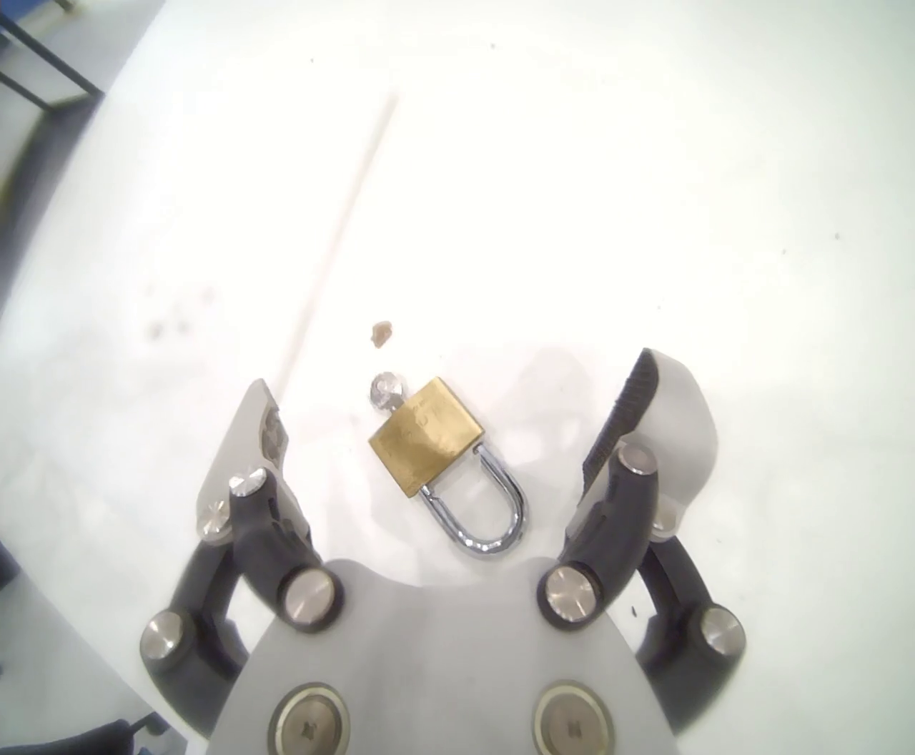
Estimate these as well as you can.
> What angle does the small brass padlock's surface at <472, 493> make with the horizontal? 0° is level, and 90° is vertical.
1°
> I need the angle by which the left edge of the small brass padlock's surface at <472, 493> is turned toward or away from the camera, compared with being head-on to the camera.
away from the camera by 12°
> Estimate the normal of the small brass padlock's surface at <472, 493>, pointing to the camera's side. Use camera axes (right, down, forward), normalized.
x=-0.25, y=-0.17, z=-0.95
